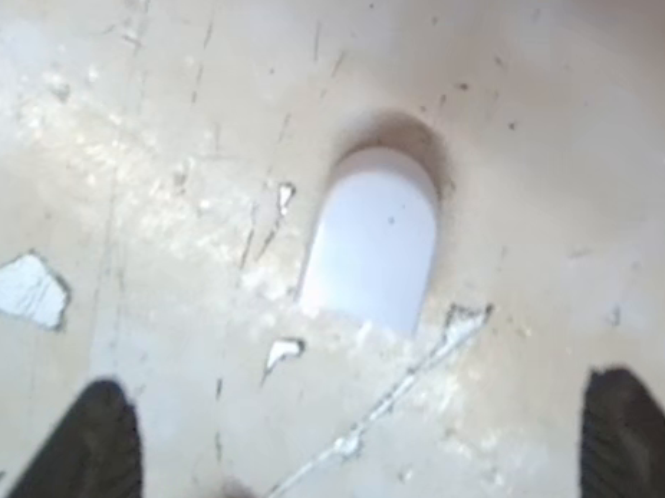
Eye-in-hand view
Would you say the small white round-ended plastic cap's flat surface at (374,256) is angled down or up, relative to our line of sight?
down
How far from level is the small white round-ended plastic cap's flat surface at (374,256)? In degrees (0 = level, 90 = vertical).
3 deg
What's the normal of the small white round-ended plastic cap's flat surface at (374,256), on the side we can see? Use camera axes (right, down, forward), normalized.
[-0.18, 0.46, -0.87]
